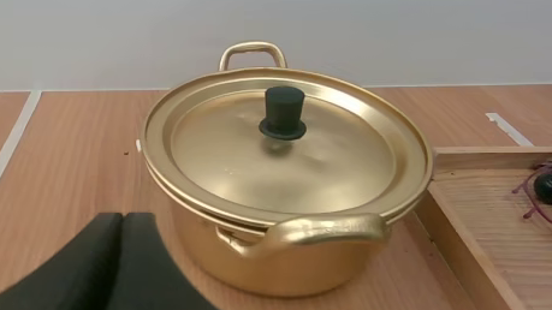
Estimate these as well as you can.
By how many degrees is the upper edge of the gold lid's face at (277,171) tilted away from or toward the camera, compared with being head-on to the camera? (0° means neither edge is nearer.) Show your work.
Normal (right, down, forward): [0.11, -0.79, -0.60]
Result: 51 deg away
